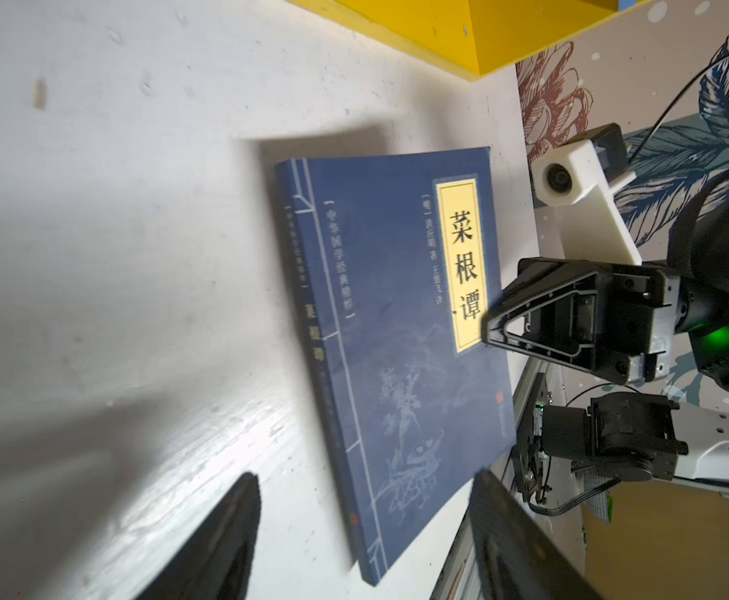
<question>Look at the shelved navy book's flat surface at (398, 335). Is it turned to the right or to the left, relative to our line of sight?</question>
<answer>to the right</answer>
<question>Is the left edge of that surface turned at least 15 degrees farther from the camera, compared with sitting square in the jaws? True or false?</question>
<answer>false</answer>
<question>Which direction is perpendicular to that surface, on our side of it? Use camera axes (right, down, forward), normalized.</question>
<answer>(0.61, 0.05, -0.79)</answer>
